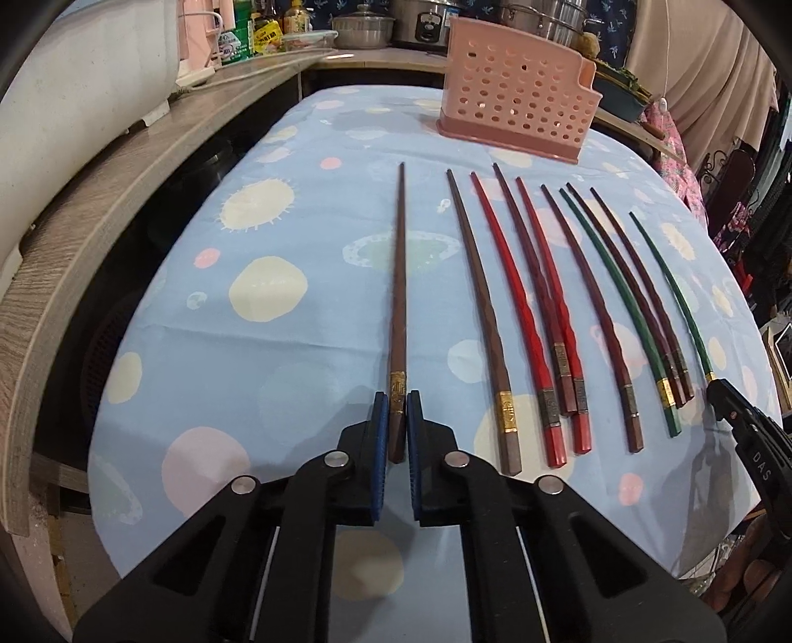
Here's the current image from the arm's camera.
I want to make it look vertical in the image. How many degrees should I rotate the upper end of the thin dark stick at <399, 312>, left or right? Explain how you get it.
Ends: upper <402, 162>; lower <395, 462>
Result: Turn it 1 degree left.

